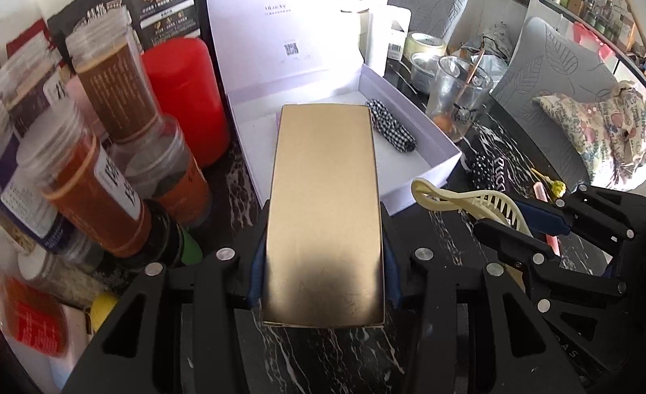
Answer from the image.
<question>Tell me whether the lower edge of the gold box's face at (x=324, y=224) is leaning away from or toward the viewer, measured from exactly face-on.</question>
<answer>Toward the viewer</answer>
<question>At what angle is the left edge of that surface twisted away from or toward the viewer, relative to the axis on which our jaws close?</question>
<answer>0 deg</answer>
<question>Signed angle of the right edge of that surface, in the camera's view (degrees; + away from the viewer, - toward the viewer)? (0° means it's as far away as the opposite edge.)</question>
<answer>1</answer>
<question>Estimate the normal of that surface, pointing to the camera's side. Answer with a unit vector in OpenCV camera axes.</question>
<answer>x=0.02, y=-0.31, z=-0.95</answer>
